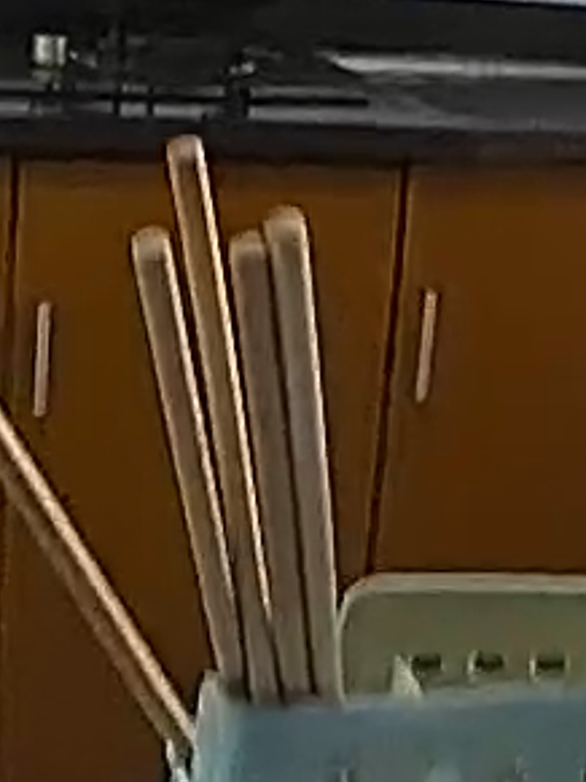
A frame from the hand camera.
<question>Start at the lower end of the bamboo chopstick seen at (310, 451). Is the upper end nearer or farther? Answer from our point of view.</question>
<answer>Nearer</answer>
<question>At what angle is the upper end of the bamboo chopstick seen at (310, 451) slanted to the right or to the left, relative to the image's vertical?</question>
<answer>5 deg left</answer>
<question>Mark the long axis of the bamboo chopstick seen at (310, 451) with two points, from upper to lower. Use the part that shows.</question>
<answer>(287, 207) and (328, 695)</answer>
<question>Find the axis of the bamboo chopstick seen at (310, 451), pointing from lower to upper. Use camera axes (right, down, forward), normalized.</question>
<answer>x=-0.07, y=-0.75, z=-0.66</answer>
